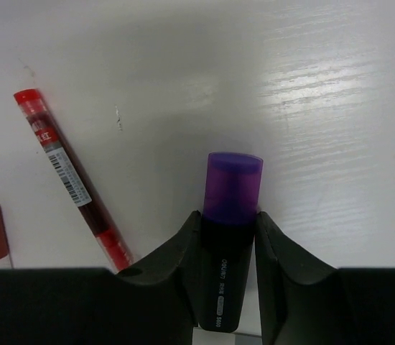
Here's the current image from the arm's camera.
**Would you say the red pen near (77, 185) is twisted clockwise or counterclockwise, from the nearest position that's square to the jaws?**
Counterclockwise

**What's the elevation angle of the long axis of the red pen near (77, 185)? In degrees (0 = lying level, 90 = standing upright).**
0°

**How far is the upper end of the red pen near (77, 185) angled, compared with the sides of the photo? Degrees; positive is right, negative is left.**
-30

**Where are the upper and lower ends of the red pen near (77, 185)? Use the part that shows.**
(23, 90) and (125, 267)

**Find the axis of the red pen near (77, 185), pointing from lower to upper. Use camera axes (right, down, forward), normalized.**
[-0.39, -0.89, -0.23]

